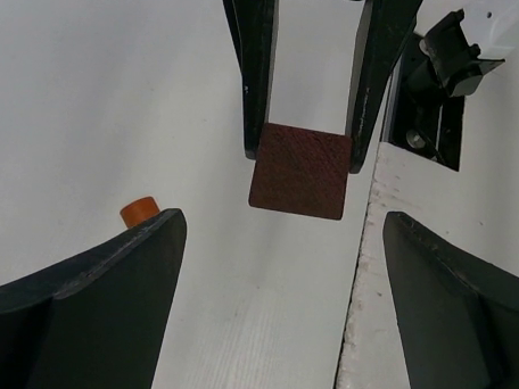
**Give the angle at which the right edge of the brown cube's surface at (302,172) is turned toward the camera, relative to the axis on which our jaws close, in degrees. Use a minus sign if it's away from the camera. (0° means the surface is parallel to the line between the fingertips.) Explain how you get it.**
Normal (right, down, forward): [0.00, -0.24, -0.97]
Line between the fingertips: [1.00, 0.01, -0.10]
Result: -5

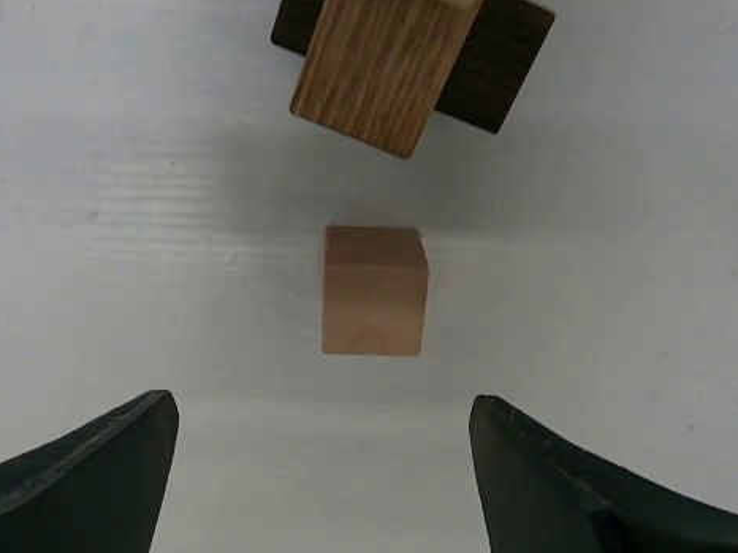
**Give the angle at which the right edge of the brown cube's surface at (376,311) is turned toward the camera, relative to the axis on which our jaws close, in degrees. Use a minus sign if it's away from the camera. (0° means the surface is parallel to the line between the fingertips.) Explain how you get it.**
Normal (right, down, forward): [0.06, 0.43, -0.90]
Line between the fingertips: [1.00, 0.01, 0.03]
Result: -2

